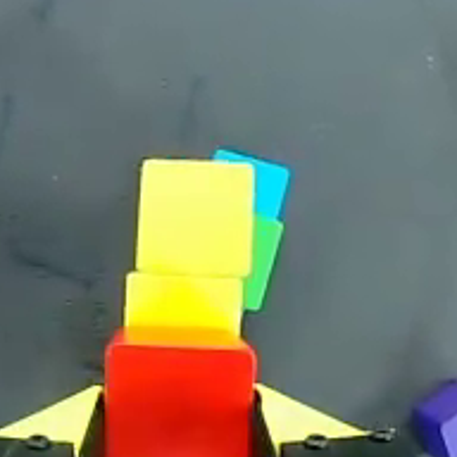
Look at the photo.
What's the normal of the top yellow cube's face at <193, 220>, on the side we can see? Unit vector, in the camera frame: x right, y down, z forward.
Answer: [0.08, -0.02, -1.00]
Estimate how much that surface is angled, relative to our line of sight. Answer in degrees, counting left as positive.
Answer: -1
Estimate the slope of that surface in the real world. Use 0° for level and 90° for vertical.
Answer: 1 deg.
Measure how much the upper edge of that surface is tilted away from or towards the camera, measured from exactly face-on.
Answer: 2 deg away.
